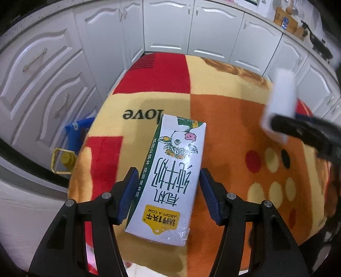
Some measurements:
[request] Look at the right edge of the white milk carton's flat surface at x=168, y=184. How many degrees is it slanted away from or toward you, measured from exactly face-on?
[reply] 2 degrees away
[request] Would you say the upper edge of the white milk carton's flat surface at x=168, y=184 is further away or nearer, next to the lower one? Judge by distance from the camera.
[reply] further away
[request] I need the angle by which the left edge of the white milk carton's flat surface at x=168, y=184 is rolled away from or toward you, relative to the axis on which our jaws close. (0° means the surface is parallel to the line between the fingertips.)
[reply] 2 degrees toward
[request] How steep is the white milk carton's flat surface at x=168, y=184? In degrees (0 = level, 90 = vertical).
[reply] 1 degree
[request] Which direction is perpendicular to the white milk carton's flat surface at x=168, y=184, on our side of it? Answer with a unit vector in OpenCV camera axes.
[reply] x=0.06, y=-0.50, z=-0.86
